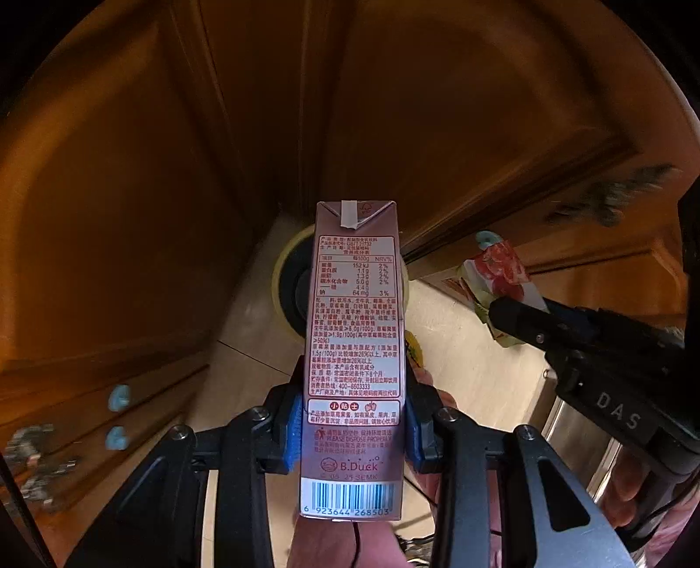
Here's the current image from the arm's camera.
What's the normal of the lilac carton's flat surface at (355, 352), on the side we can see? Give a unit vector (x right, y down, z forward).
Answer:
(0.00, -0.40, -0.92)
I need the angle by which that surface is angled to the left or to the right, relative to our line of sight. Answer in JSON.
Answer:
{"direction": "right", "degrees": 1}
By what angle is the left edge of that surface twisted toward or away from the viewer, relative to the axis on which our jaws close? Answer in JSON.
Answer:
{"direction": "away", "degrees": 1}
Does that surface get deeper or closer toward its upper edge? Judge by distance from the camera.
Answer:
deeper
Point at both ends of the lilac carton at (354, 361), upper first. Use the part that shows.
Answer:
(358, 200) and (347, 520)
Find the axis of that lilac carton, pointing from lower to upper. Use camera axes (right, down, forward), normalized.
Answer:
(0.03, -0.92, 0.39)
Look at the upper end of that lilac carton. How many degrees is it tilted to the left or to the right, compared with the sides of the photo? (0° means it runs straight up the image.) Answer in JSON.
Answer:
{"direction": "right", "degrees": 2}
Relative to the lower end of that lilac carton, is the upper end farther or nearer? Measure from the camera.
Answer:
farther
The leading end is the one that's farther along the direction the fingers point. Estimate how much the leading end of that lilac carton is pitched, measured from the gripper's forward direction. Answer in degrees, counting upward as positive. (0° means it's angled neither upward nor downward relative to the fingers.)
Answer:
54
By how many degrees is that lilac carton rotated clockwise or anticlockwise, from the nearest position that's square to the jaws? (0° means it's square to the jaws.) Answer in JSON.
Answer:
{"direction": "clockwise", "degrees": 3}
